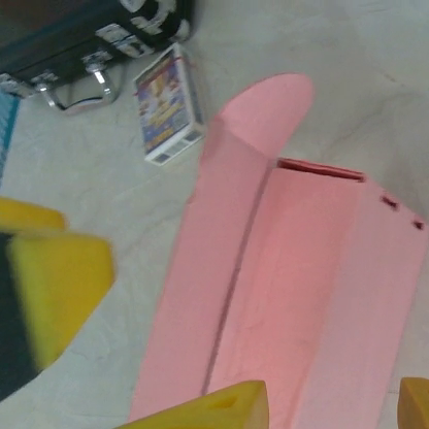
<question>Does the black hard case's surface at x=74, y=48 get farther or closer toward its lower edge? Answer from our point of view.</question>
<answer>farther</answer>
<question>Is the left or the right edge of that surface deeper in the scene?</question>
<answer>the left edge</answer>
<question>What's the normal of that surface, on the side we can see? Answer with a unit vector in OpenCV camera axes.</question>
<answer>[-0.20, 0.93, -0.30]</answer>
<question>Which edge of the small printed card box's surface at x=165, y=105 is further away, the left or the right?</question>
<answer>the left edge</answer>
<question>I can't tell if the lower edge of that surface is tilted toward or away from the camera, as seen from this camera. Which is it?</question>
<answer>toward the camera</answer>
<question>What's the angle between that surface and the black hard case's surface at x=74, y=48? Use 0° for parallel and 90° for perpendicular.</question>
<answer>81°</answer>
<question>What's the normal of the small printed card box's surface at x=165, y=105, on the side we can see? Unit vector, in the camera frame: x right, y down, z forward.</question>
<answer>[-0.69, -0.21, -0.69]</answer>
